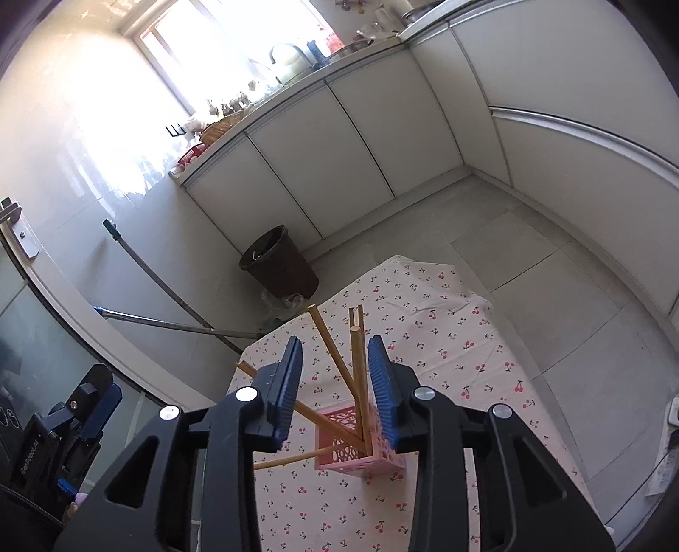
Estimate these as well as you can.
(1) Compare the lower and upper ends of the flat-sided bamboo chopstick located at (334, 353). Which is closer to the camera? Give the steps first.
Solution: Ends: lower (359, 400); upper (310, 305)
Axis, upper to lower (right, down, forward): [0.41, 0.90, 0.16]
Result: Upper.
